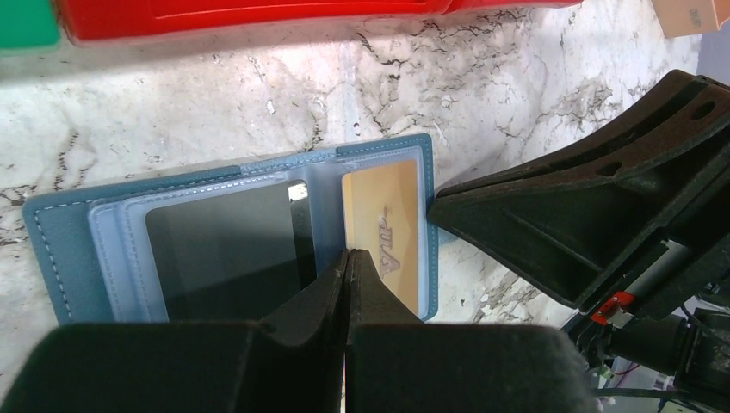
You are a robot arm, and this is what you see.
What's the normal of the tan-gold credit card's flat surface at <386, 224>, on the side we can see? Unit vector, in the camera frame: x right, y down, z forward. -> (0.69, 0.10, -0.72)
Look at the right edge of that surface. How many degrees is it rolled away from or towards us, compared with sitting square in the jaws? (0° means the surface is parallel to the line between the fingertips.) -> 43° away
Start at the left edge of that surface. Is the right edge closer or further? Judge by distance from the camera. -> further
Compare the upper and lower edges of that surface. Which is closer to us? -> upper
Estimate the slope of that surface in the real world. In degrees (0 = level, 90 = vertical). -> 5°
